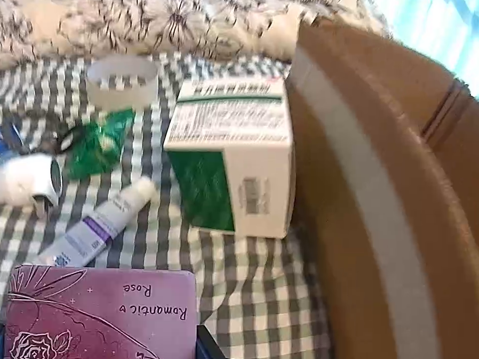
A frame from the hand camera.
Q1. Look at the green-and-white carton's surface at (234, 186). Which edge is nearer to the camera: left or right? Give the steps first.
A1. Normal (right, down, forward): [-0.12, 0.72, -0.68]
Result: right

